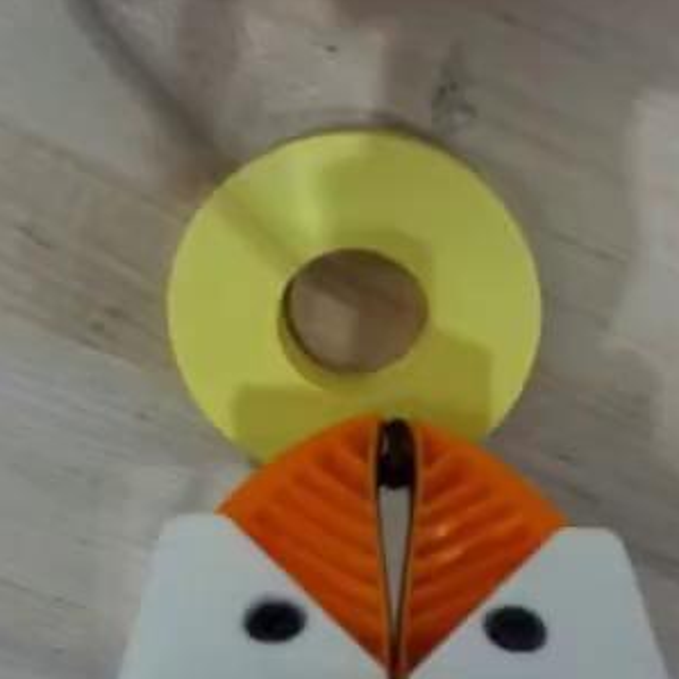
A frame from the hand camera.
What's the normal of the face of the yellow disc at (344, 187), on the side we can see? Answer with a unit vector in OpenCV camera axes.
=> [-0.05, 0.34, -0.94]
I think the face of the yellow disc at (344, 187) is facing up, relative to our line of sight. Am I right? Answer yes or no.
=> No
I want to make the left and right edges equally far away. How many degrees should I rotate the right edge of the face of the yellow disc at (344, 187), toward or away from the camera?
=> Turn it away from the camera by 2°
